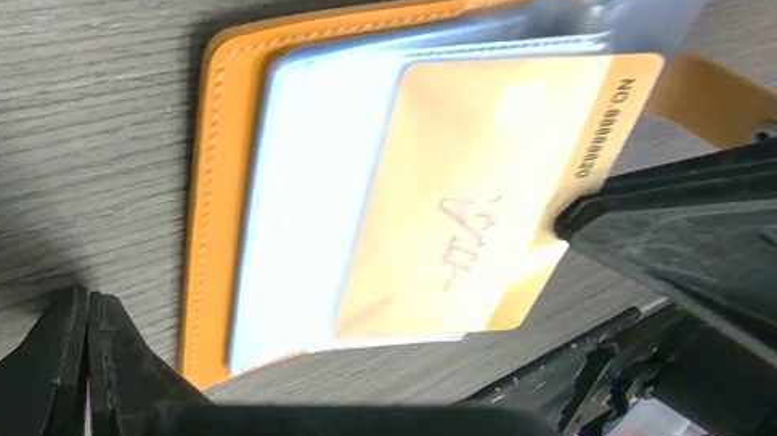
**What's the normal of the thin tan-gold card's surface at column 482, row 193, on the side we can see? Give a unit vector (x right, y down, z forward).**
(0.38, 0.60, -0.70)

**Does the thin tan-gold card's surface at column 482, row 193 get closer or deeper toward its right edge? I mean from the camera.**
Deeper

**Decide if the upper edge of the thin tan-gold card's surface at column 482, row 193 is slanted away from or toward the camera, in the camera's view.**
Toward the camera

